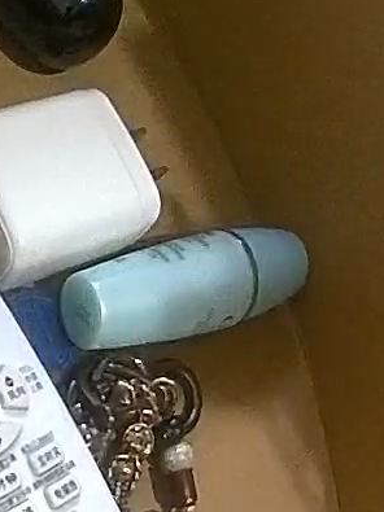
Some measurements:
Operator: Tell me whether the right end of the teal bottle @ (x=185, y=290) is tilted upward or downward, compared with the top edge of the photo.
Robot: up
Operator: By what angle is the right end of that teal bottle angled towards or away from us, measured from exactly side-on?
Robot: 40 deg away
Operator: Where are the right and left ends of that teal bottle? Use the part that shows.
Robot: (x=306, y=251) and (x=61, y=324)
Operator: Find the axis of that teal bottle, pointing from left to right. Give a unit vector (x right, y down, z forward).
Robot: x=0.75, y=-0.18, z=0.63
